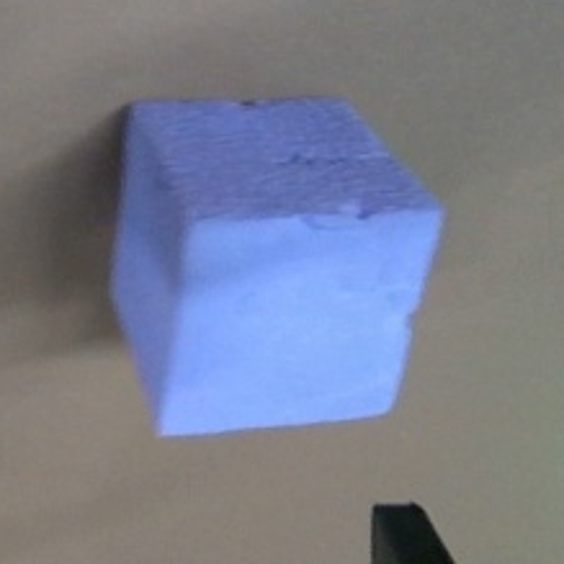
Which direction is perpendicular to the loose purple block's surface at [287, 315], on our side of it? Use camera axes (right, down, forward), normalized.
[0.32, 0.56, -0.76]

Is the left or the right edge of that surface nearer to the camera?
left

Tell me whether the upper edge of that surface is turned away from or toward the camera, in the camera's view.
toward

